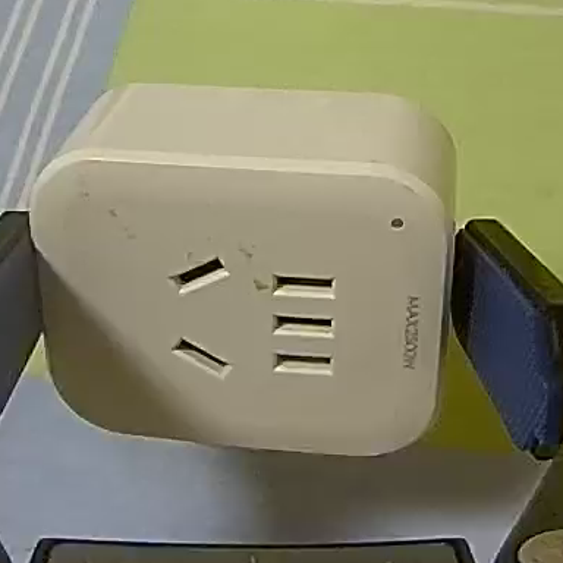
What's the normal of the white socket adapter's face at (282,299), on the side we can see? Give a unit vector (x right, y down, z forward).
[-0.13, 0.52, -0.84]
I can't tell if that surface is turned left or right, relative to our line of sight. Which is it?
Left.
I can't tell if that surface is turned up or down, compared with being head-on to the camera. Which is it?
Down.
